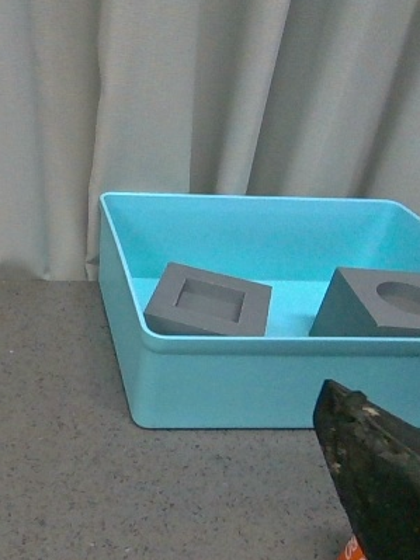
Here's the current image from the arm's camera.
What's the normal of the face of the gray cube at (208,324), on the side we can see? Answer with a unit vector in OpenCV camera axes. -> x=0.23, y=-0.85, z=-0.47
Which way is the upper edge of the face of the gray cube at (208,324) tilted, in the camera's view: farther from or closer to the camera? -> farther from the camera
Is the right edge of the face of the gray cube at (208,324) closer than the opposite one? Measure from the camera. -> nope
